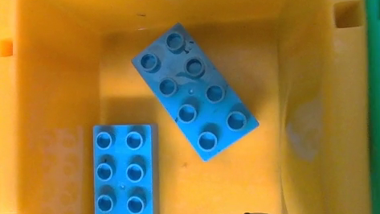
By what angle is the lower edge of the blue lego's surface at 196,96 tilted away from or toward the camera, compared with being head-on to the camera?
Toward by 5°.
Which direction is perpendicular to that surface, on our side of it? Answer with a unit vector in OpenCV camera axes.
x=-0.06, y=-0.05, z=-1.00
